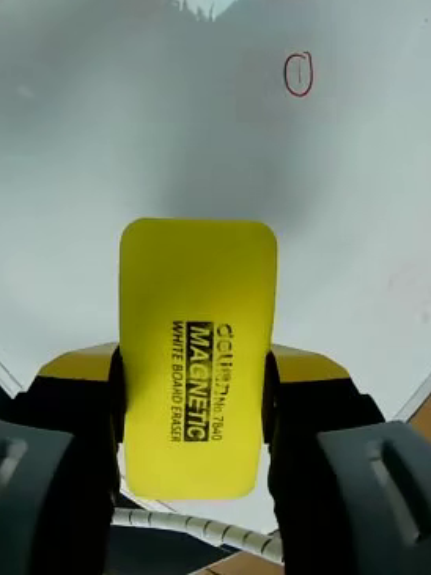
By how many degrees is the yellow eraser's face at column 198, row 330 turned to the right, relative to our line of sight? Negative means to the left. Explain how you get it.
Normal (right, down, forward): (0.11, 0.03, -0.99)
Result: 3

